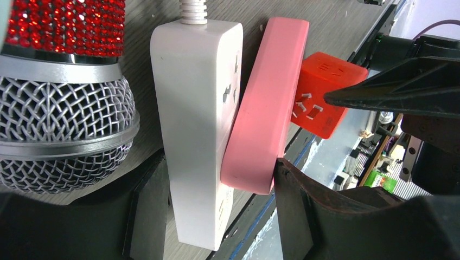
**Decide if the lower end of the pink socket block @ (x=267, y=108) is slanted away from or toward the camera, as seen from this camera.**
Toward

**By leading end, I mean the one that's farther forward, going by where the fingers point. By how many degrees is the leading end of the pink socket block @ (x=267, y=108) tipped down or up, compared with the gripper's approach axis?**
Up by 16°

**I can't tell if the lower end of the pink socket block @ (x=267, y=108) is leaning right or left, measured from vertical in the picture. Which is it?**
Left

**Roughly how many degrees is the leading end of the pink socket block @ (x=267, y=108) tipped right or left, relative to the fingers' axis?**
Right by 19°

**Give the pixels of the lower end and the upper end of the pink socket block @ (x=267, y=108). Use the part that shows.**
(x=242, y=190) and (x=293, y=18)

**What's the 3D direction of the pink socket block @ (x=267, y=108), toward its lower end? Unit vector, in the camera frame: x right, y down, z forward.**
[-0.30, 0.87, -0.39]

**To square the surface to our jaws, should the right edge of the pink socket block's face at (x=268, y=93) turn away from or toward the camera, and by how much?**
Turn it away from the camera by 5°

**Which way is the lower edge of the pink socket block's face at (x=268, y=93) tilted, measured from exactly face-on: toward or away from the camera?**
Toward

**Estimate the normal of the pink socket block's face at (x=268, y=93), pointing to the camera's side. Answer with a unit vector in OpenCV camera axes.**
[-0.07, -0.43, -0.90]

